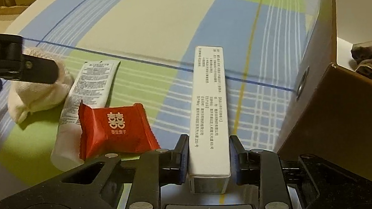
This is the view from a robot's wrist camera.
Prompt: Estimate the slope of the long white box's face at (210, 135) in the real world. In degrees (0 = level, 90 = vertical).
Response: 2 degrees.

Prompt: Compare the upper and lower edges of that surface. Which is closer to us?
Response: Lower.

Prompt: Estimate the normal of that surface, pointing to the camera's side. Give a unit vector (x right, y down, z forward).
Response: x=-0.03, y=-0.62, z=-0.78

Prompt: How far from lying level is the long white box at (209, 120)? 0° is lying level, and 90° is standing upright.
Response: 3 degrees.

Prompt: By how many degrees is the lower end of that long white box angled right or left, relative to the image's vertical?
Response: 0 degrees.

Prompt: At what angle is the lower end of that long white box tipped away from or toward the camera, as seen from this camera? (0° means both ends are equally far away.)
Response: 39 degrees toward.

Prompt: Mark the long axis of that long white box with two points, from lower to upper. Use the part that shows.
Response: (209, 193) and (210, 46)

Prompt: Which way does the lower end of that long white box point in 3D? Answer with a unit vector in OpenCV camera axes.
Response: x=-0.07, y=0.78, z=-0.62

